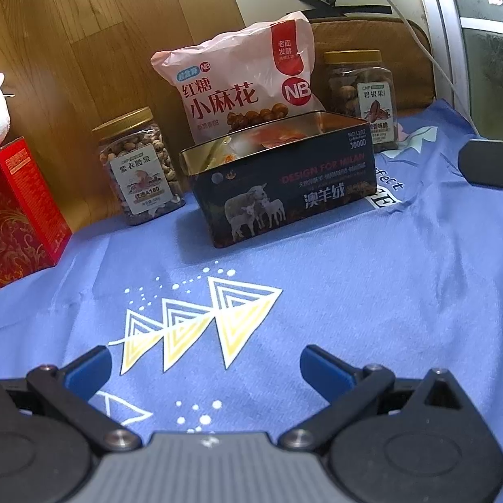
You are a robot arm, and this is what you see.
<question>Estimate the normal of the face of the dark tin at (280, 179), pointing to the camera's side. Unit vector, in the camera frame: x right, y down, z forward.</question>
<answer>x=0.27, y=0.49, z=-0.83</answer>
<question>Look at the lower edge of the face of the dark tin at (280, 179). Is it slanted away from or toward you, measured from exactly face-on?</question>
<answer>away from me</answer>
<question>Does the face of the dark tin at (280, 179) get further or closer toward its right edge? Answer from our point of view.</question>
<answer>further</answer>
